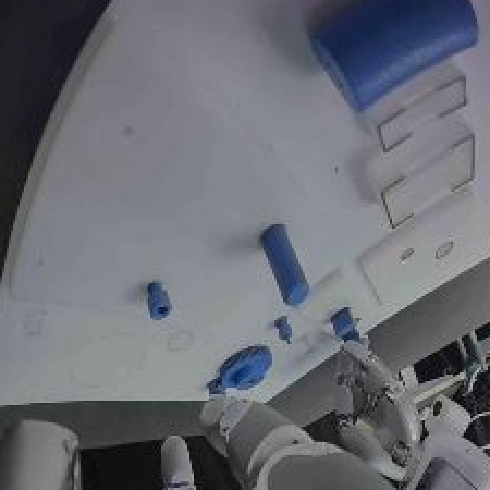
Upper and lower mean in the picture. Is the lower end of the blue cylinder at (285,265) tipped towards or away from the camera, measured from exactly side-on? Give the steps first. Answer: Ends: lower (300,302); upper (268,228)
Axis, upper to lower (right, down, forward): [0.36, 0.73, -0.58]
Result: towards
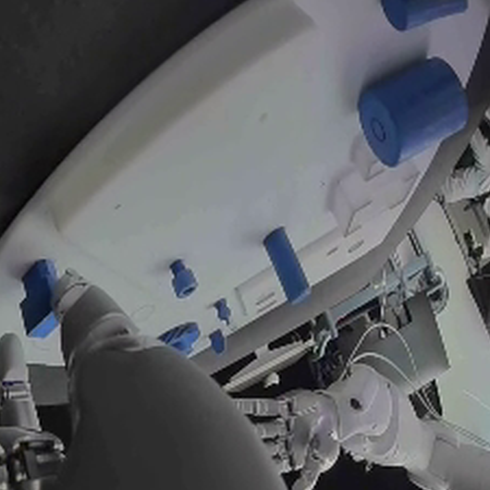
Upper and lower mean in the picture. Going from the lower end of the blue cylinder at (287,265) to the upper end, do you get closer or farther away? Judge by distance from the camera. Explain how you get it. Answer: Ends: upper (272,232); lower (301,299)
Axis, lower to upper (right, down, forward): [-0.47, -0.83, 0.31]
Result: farther away
